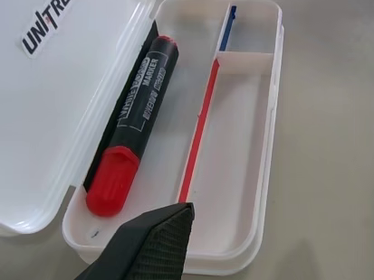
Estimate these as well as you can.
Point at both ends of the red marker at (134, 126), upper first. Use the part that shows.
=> (170, 38) and (99, 215)
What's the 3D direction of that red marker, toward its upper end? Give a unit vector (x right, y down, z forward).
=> [0.24, -0.79, 0.57]
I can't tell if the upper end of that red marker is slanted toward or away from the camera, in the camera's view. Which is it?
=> Away.
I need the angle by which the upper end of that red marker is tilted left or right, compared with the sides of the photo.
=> 22 degrees right.
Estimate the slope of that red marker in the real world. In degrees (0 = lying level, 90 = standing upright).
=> 0 degrees.
